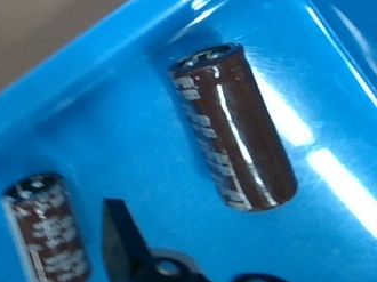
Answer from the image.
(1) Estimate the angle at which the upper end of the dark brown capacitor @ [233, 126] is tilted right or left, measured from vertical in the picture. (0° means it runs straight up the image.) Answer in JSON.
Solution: {"direction": "left", "degrees": 21}
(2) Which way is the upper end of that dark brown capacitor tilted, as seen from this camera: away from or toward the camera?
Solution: toward
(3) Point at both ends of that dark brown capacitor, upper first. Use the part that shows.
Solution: [203, 50] and [265, 209]
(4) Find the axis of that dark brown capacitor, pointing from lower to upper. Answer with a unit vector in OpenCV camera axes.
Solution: (-0.31, -0.88, -0.37)
